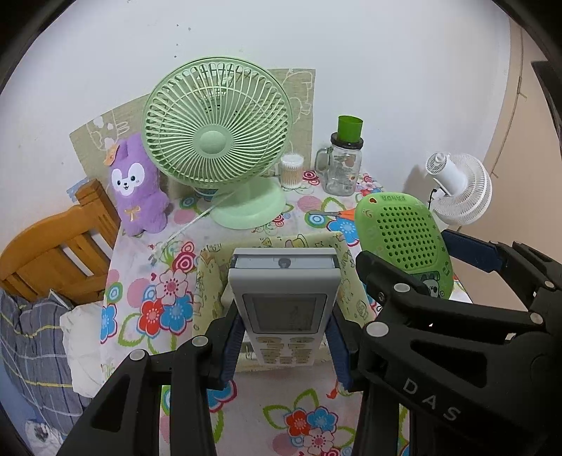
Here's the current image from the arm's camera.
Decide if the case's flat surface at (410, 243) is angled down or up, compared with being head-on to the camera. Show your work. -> Normal (right, down, forward): [0.06, -0.50, -0.87]
Result: Up.
